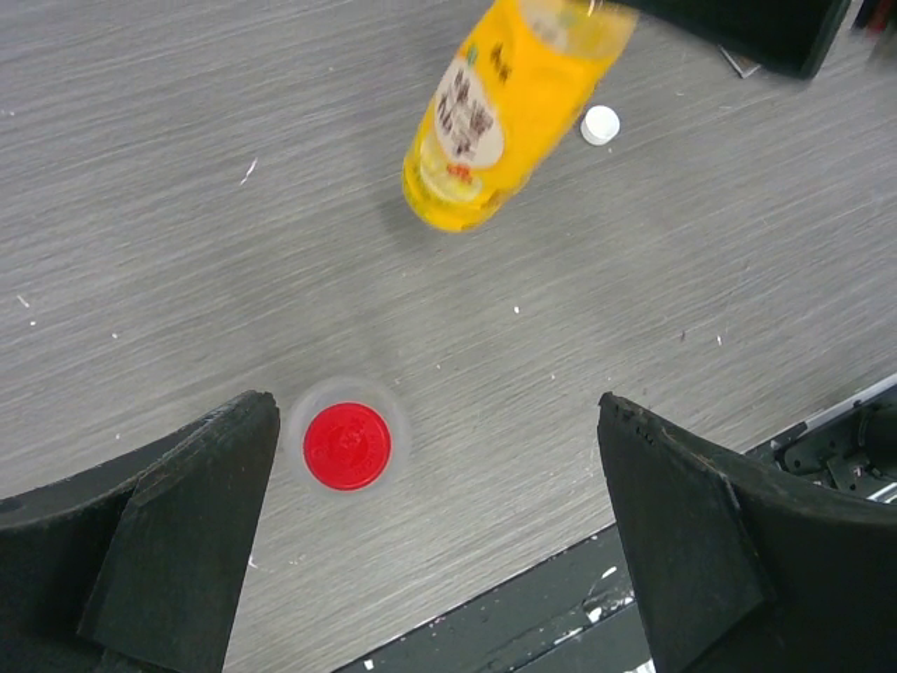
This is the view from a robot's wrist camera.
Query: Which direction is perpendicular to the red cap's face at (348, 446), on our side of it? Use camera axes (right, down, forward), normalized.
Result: x=0.12, y=-0.06, z=-0.99
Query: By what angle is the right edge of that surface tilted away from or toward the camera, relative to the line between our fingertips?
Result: Away by 6 deg
